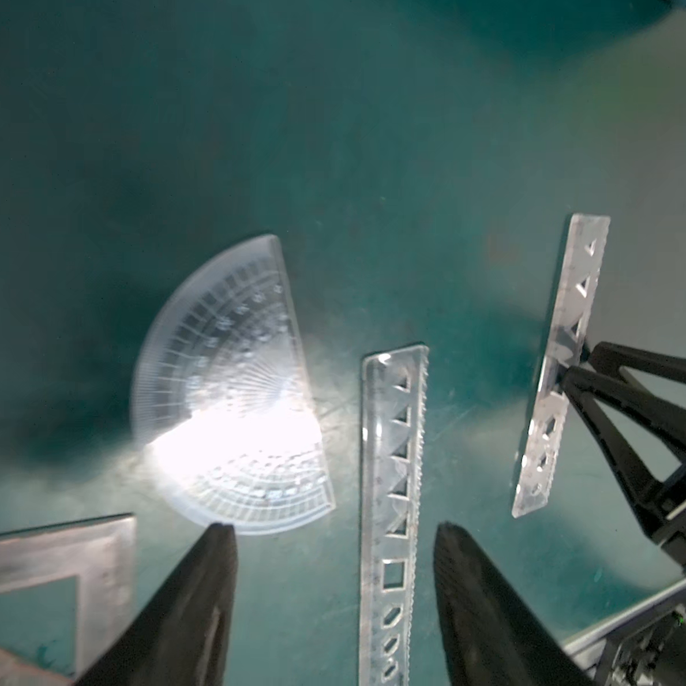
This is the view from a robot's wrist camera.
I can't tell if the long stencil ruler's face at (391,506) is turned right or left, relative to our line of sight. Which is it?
Right.
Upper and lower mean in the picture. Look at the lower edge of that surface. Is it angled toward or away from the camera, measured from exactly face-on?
Away.
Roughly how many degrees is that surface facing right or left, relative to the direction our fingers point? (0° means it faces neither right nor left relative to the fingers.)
28° right.
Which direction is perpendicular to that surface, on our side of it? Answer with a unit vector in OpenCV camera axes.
[0.48, 0.28, -0.83]
